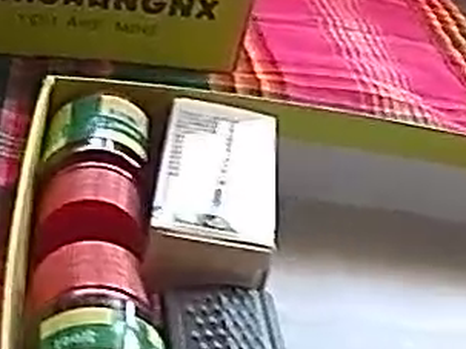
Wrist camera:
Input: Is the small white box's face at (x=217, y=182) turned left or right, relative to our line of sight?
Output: Right.
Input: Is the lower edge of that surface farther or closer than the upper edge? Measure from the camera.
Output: Closer.
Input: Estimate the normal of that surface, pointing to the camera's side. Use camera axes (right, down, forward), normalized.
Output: x=0.22, y=-0.83, z=-0.50
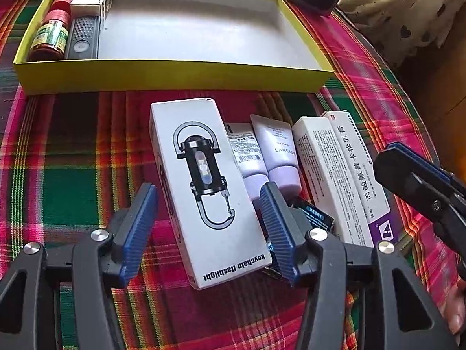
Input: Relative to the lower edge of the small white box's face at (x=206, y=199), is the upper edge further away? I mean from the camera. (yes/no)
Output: Yes.
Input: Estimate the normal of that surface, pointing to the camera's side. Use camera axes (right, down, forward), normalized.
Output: x=0.37, y=-0.35, z=-0.86
